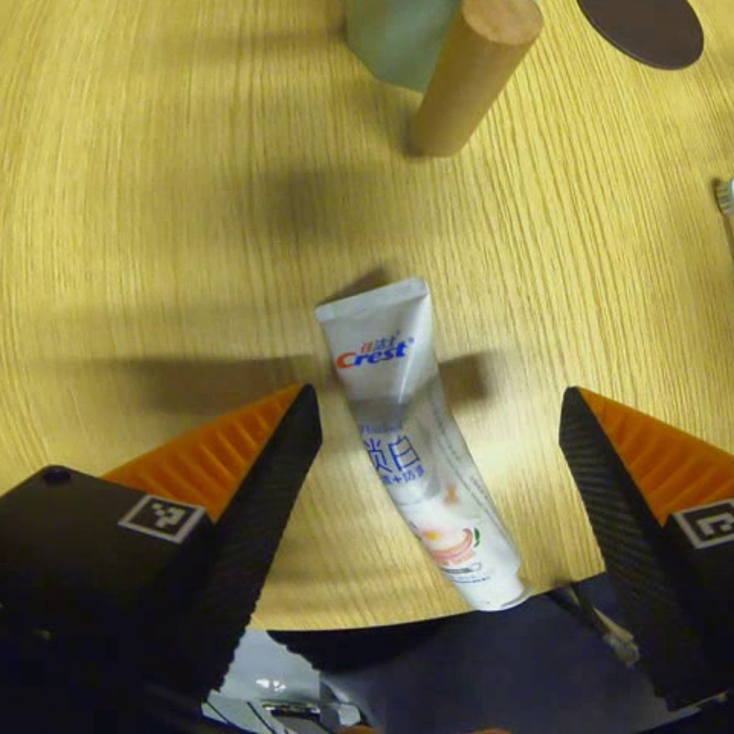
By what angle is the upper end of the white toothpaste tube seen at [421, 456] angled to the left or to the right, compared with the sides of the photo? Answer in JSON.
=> {"direction": "left", "degrees": 26}
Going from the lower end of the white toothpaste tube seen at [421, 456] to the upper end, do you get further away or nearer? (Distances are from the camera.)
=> Nearer
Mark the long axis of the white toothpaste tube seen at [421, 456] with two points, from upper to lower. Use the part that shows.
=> [350, 293] and [503, 608]
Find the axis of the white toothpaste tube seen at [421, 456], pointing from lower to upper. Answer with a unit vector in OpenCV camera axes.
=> (-0.33, -0.92, -0.21)
